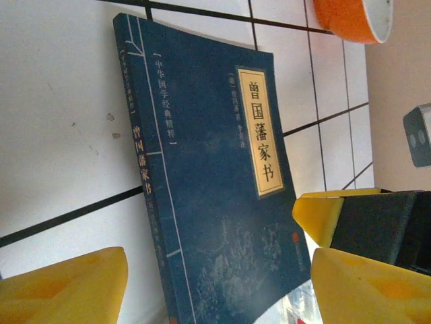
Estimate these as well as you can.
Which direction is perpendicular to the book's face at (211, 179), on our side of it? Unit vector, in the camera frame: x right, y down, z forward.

x=0.71, y=-0.12, z=-0.69

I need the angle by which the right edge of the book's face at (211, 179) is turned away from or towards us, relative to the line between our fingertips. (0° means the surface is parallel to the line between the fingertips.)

away from us by 45 degrees

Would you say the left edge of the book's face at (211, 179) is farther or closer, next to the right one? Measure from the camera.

closer

